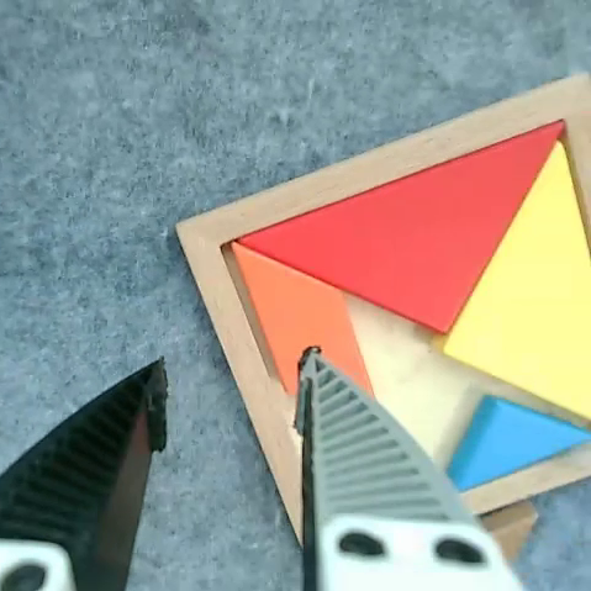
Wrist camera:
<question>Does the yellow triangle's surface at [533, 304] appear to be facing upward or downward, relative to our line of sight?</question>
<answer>downward</answer>
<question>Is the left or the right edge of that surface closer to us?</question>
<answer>the left edge</answer>
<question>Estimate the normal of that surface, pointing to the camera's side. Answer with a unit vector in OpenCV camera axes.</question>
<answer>(0.22, 0.19, -0.96)</answer>
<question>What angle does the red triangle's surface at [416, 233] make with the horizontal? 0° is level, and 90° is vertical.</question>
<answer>1 deg</answer>
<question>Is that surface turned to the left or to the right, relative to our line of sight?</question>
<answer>to the right</answer>
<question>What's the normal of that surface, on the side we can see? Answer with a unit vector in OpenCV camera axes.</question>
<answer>(0.18, 0.18, -0.97)</answer>
